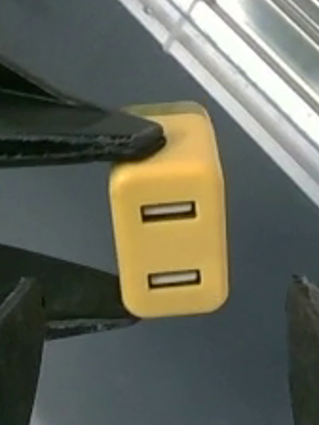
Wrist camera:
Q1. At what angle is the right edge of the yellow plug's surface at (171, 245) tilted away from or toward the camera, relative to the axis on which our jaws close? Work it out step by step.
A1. Normal (right, down, forward): [0.01, 0.42, -0.91]
Line between the fingertips: [1.00, 0.00, -0.05]
Result: 3 deg away from the camera

